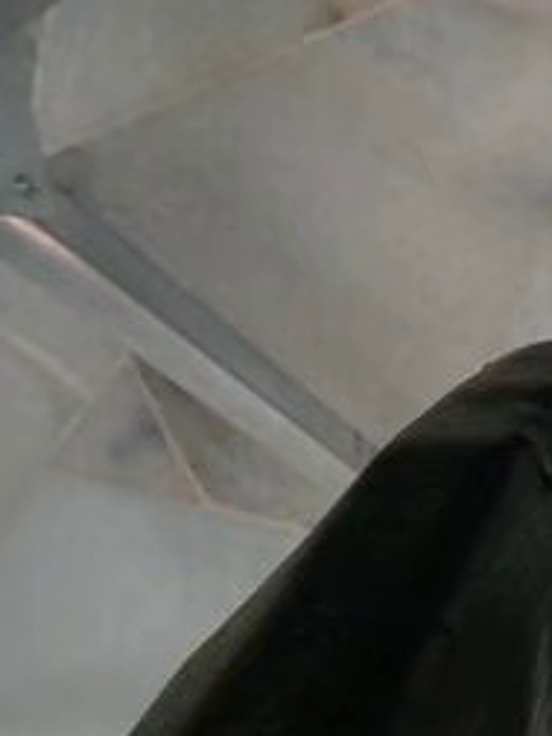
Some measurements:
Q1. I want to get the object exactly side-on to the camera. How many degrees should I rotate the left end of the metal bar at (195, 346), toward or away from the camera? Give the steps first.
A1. Ends: left (7, 204); right (358, 471)
Axis, right to left (right, down, forward): (-0.57, -0.53, -0.63)
Result: Turn it away from the camera by 37 degrees.

